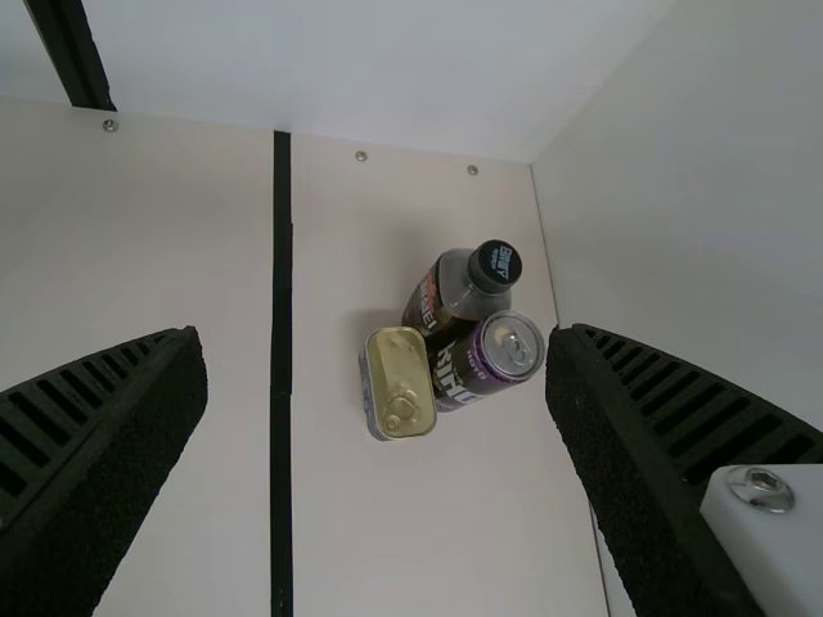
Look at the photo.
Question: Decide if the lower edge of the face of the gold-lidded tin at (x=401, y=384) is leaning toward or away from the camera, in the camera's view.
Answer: toward

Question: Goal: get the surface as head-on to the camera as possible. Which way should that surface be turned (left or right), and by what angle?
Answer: turn it 13 degrees left

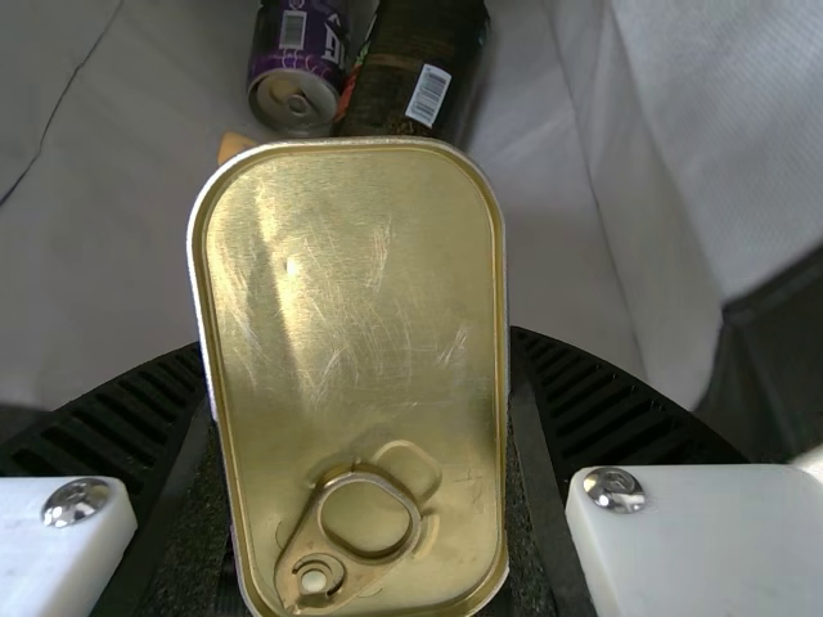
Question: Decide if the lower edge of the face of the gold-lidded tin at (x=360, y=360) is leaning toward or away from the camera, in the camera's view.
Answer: away

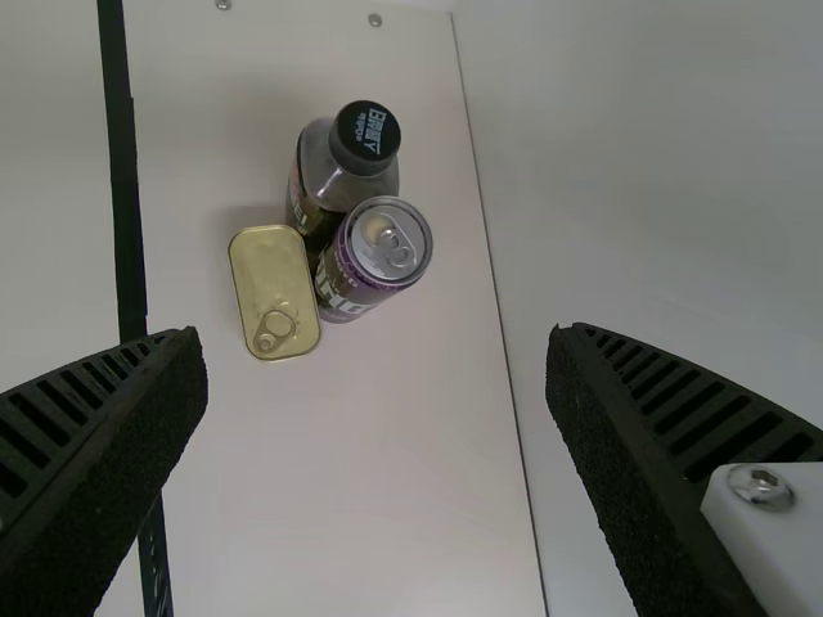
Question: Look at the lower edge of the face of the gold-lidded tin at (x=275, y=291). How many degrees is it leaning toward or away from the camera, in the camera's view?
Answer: 9 degrees toward

